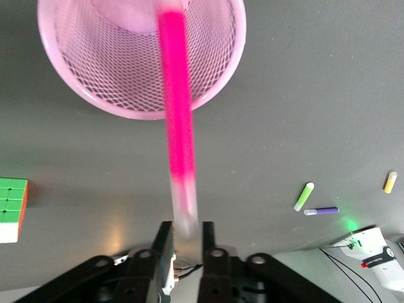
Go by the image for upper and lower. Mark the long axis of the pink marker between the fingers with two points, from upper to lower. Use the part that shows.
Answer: 172,10 and 187,236
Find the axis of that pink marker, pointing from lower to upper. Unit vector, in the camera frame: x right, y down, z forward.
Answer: [-0.03, -0.93, -0.37]
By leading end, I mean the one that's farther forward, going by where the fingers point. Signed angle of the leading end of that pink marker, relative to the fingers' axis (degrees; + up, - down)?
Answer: -73
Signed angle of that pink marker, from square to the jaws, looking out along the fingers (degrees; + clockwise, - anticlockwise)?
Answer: -1
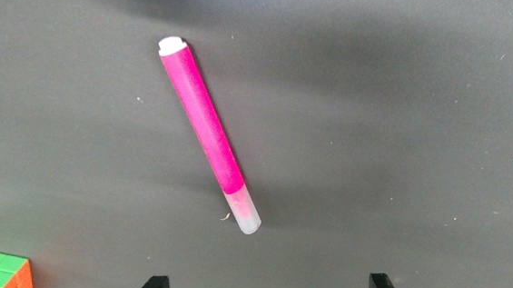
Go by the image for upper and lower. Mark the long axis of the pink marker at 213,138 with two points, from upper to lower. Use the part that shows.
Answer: 169,37 and 253,232
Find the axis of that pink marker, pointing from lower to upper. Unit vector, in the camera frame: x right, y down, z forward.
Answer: [-0.30, -0.85, -0.43]
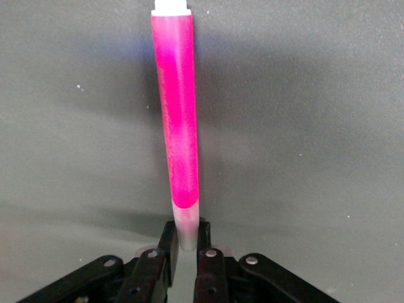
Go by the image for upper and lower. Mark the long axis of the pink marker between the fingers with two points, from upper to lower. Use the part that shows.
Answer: 169,0 and 189,249
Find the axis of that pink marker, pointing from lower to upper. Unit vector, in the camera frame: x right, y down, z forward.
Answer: [-0.02, -0.86, -0.51]
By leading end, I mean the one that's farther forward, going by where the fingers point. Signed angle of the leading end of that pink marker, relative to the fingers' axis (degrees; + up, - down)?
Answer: -64
